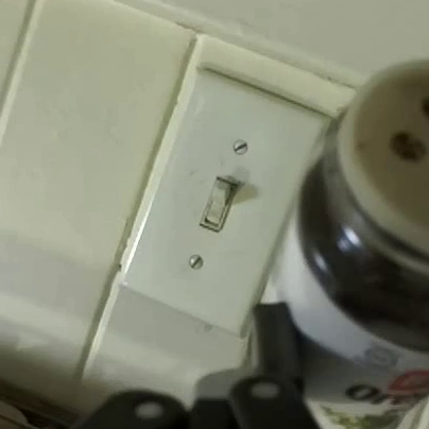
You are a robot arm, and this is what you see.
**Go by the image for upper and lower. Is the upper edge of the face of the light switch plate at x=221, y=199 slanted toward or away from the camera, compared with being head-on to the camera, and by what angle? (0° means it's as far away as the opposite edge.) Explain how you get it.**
Normal (right, down, forward): (-0.15, 0.07, -0.99)
Result: 3° toward.

